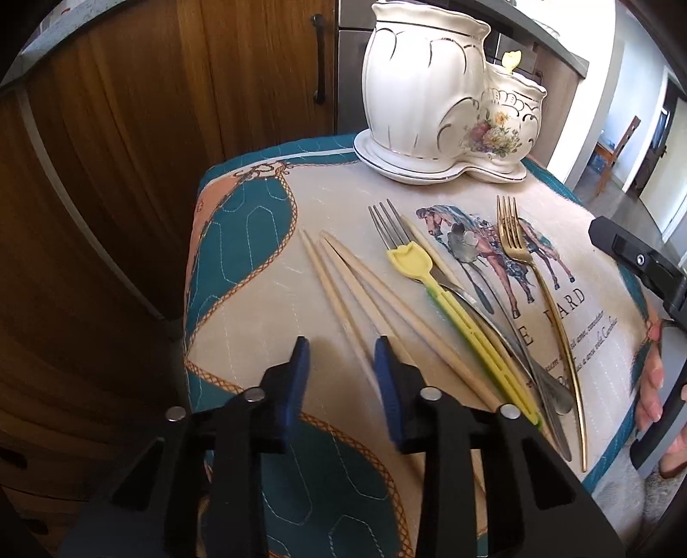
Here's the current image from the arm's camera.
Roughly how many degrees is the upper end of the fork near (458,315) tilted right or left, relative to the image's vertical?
Left by 38°
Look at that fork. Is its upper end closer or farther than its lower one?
Farther
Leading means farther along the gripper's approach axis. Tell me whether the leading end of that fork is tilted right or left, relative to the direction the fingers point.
Left
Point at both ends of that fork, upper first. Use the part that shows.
(365,209) and (538,427)
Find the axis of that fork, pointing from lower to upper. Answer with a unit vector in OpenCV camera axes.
x=-0.48, y=-0.71, z=0.52
